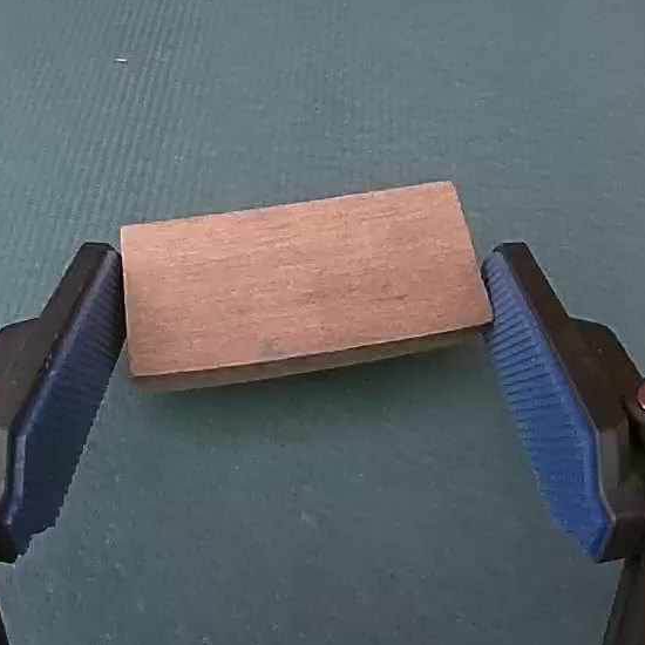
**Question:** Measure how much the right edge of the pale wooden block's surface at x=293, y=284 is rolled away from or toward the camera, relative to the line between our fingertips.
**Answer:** 1 degree away.

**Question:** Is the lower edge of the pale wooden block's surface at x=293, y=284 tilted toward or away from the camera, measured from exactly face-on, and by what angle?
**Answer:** 22 degrees toward.

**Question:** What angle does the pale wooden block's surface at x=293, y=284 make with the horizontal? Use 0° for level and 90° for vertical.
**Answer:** 5 degrees.

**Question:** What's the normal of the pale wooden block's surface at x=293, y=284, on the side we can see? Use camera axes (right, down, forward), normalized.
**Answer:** [0.05, -0.32, -0.95]

